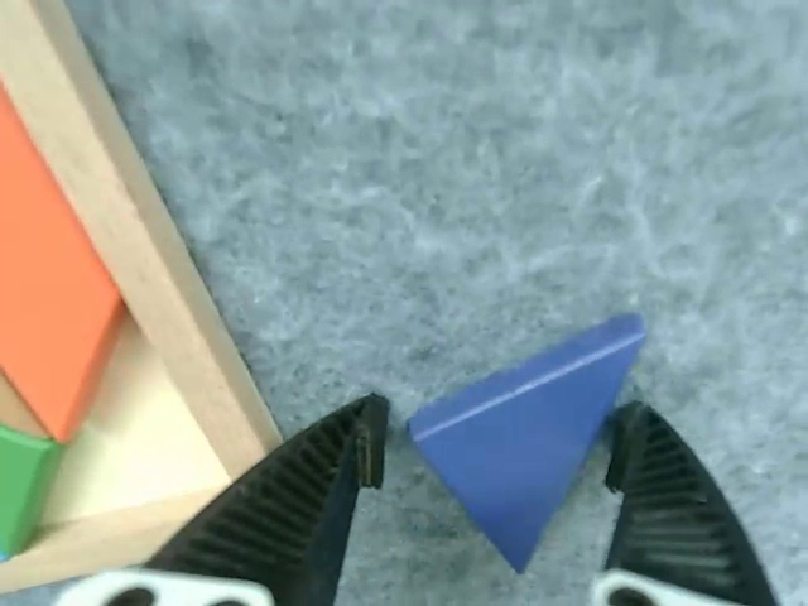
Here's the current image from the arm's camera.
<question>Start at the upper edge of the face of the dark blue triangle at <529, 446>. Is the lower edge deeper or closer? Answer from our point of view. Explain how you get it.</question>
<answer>Normal (right, down, forward): [0.01, 0.45, -0.89]
Result: deeper</answer>
